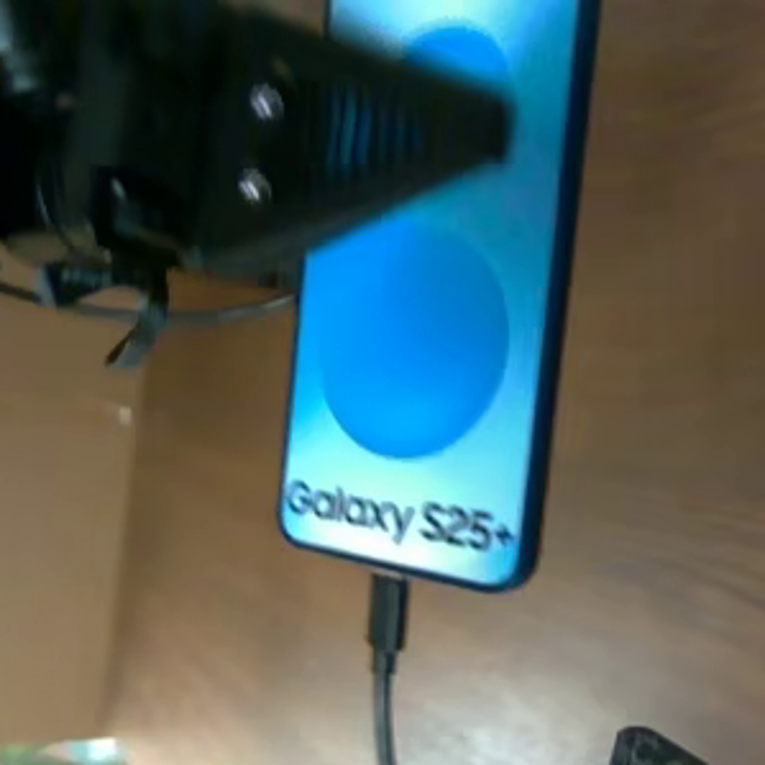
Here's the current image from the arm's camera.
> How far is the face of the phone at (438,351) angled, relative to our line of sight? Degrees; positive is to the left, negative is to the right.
32
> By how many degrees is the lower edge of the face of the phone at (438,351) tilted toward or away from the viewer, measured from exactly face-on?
Toward the viewer by 6°.
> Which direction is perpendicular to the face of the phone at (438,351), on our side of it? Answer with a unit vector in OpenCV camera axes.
x=-0.59, y=-0.05, z=-0.81
